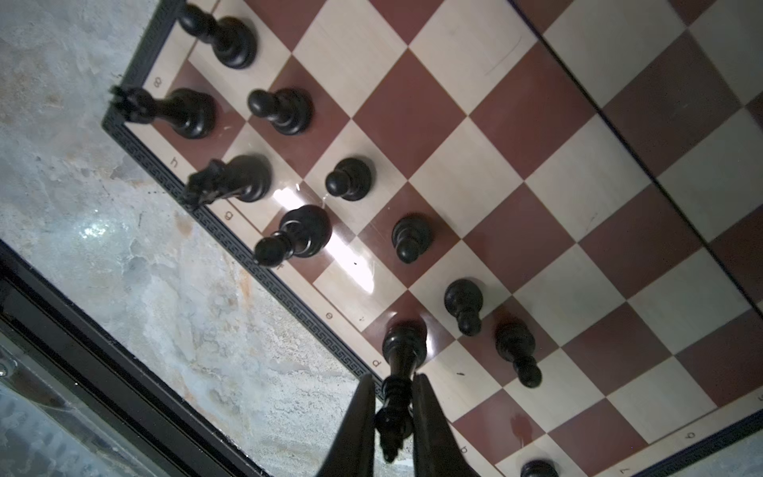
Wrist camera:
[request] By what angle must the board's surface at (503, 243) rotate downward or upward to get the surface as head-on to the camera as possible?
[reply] turn it up by 17 degrees
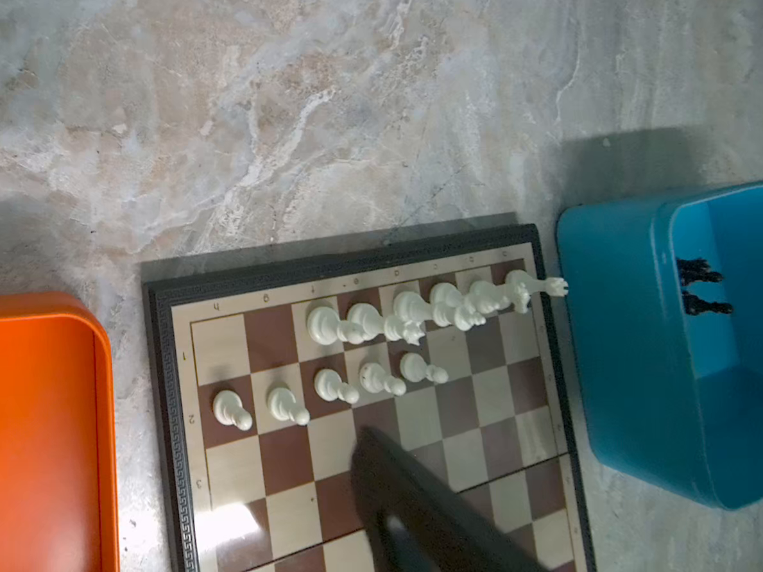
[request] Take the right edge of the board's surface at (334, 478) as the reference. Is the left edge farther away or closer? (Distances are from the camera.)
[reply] closer
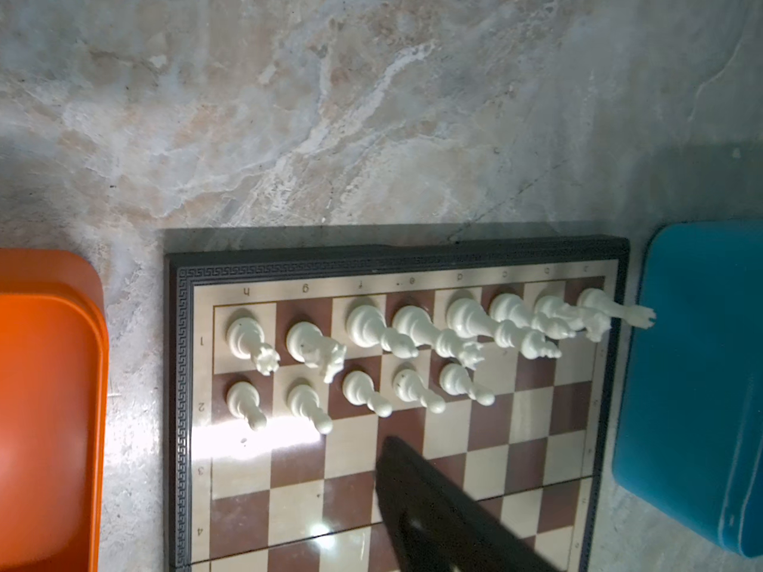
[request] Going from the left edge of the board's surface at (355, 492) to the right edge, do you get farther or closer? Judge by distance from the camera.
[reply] farther
